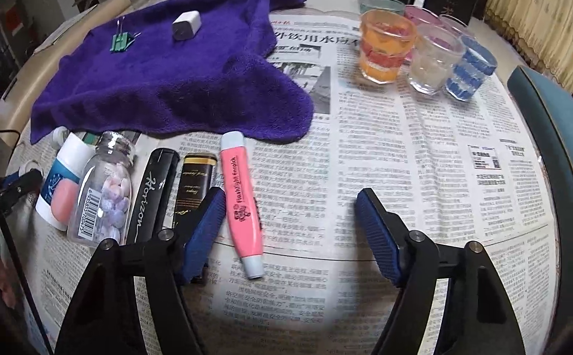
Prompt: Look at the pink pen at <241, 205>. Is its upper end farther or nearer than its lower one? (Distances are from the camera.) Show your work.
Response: Ends: upper <231, 131>; lower <256, 278>
Axis, lower to upper (right, down, forward): x=-0.22, y=-0.90, z=0.36
Result: farther

